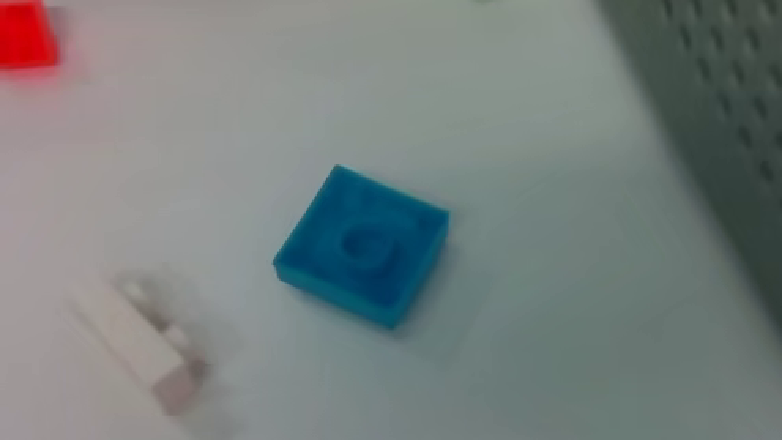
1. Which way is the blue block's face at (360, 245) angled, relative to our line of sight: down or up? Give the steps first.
Normal (right, down, forward): [-0.02, -0.52, -0.86]
Result: up
